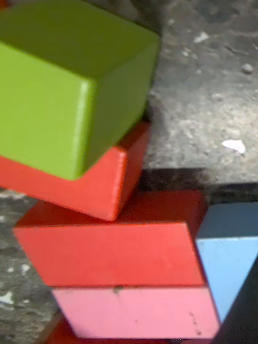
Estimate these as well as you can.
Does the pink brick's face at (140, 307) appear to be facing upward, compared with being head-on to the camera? nope
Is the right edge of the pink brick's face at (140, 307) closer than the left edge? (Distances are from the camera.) yep
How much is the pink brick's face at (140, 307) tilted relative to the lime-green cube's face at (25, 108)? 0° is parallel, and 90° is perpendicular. 1°
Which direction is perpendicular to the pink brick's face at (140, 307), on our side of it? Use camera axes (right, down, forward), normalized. x=-0.47, y=0.61, z=-0.64
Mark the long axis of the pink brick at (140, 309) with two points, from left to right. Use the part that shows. (45, 308) and (221, 311)
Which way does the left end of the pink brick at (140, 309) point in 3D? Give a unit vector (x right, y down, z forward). x=-0.84, y=-0.08, z=0.54
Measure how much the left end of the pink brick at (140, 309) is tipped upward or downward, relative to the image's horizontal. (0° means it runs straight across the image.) up by 1°
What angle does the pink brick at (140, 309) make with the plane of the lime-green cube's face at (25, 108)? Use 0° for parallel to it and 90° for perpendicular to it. 1°
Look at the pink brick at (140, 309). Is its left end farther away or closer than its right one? farther away
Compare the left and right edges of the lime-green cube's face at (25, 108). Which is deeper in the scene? left
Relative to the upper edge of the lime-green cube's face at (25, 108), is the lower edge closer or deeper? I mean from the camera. deeper
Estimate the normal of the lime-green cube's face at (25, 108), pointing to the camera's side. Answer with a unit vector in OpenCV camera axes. x=-0.46, y=0.61, z=-0.65
